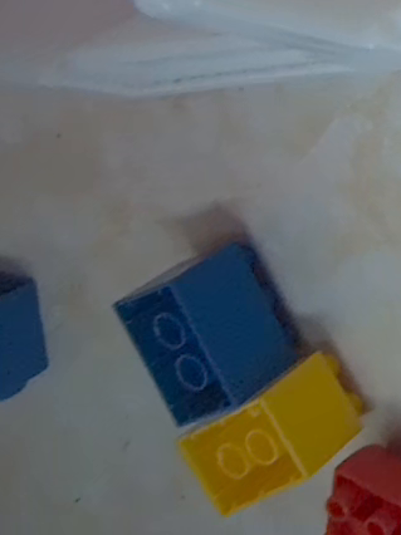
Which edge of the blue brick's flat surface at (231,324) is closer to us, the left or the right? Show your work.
Normal (right, down, forward): (0.42, -0.14, -0.90)
Result: Left.

